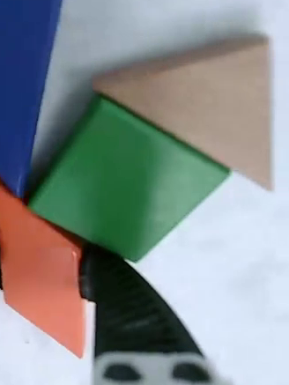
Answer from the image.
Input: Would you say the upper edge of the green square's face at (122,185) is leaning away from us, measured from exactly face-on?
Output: No.
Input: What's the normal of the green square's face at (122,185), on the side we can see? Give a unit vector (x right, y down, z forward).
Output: (0.03, 0.57, -0.82)
